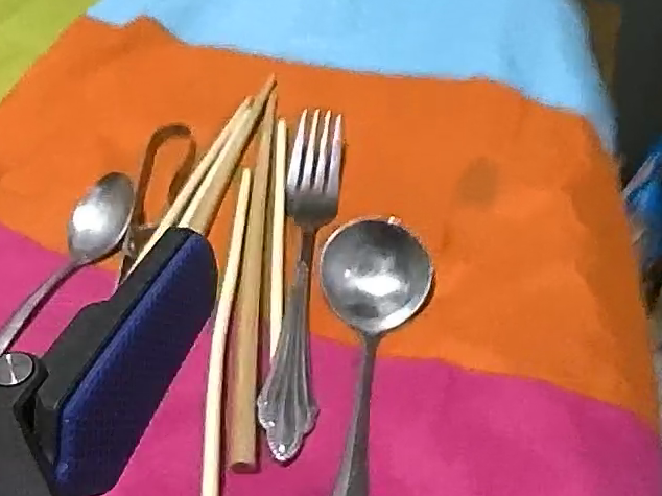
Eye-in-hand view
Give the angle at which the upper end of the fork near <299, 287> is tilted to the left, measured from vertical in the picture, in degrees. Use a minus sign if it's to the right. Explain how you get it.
Ends: upper <325, 111>; lower <282, 462>
Result: -7
